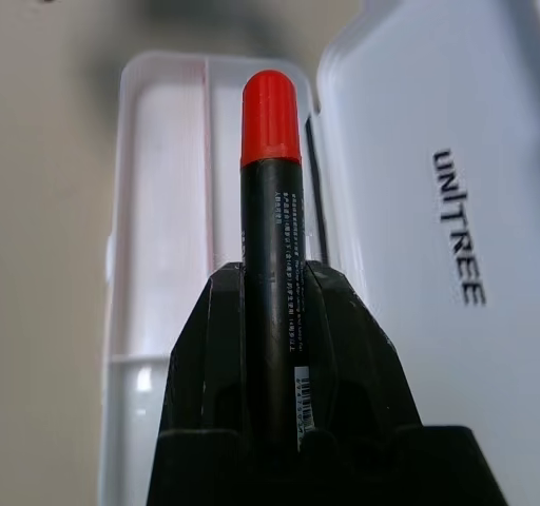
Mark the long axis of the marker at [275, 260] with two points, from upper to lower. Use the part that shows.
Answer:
[270, 70] and [279, 453]
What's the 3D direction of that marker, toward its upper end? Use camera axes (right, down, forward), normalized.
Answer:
(-0.02, -0.96, 0.28)
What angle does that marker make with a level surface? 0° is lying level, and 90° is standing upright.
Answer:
2°
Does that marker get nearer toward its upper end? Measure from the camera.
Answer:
No
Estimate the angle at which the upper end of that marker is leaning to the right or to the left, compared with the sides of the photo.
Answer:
Left by 1°
